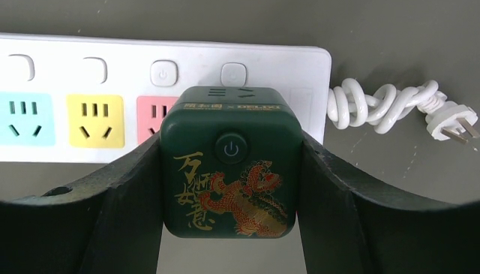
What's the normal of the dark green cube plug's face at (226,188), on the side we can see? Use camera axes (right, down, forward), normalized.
[0.05, 0.30, -0.95]
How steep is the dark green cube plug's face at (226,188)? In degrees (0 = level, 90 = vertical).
3°.
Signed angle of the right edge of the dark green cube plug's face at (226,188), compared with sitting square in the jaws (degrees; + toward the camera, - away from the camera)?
-2
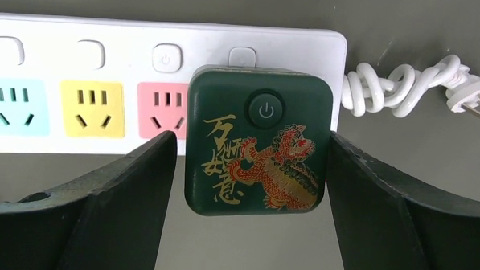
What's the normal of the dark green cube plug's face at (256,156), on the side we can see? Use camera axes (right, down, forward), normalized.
[0.09, 0.22, -0.97]
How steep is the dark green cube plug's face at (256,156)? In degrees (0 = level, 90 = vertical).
10°.
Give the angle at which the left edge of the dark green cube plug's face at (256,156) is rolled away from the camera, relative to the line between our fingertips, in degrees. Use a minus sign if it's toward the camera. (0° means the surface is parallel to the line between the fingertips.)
-8
